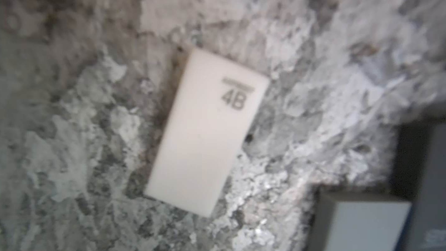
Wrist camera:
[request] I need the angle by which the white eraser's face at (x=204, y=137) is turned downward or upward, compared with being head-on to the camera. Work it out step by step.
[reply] Normal (right, down, forward): (0.20, 0.06, -0.98)
Result: Downward by 6°.
